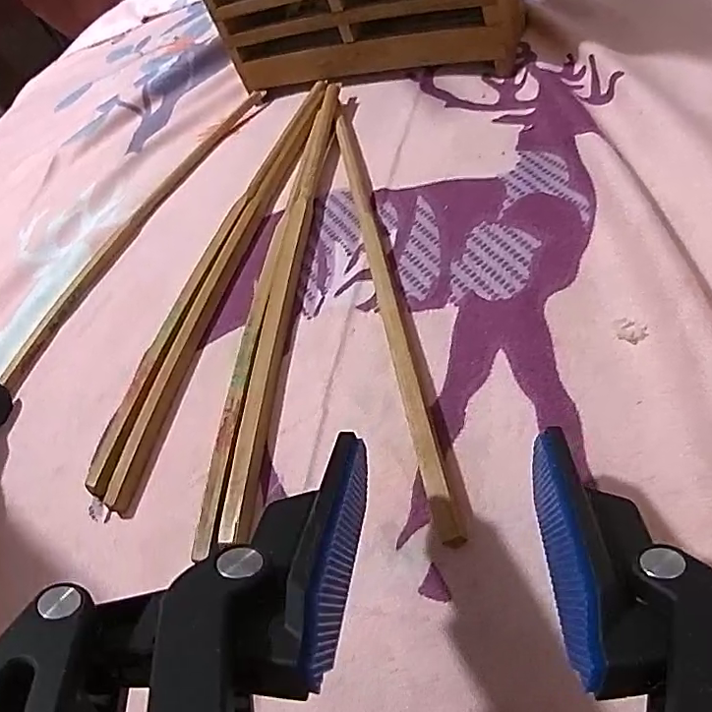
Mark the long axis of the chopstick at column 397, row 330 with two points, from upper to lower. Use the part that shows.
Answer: column 342, row 113 and column 457, row 545
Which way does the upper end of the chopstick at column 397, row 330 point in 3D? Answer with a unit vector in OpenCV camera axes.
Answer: [-0.16, -0.77, 0.62]
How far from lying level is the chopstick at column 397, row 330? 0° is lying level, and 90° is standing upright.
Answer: 0 degrees
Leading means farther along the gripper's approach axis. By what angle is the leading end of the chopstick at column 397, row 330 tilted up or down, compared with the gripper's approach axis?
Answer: 32 degrees up
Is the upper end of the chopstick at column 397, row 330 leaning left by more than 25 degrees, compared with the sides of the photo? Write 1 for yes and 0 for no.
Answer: 0
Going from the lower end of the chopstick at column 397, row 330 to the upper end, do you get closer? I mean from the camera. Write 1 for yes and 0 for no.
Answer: 0
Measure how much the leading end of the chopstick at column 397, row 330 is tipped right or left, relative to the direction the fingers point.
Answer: 17 degrees left
